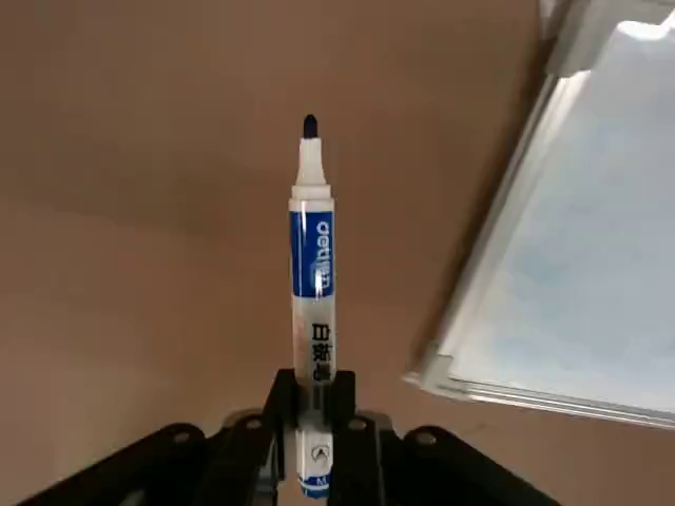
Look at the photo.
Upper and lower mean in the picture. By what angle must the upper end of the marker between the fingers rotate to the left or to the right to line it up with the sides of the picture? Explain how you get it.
Ends: upper (311, 115); lower (316, 498)
Result: Turn it 1° right

